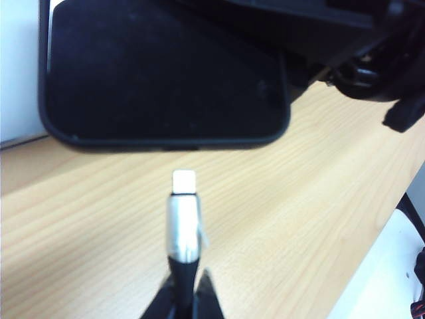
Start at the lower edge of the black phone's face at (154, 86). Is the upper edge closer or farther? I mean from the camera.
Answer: Farther
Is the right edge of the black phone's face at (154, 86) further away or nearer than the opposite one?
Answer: Further away
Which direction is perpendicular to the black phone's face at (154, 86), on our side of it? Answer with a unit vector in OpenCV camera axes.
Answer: [0.31, -0.23, -0.92]
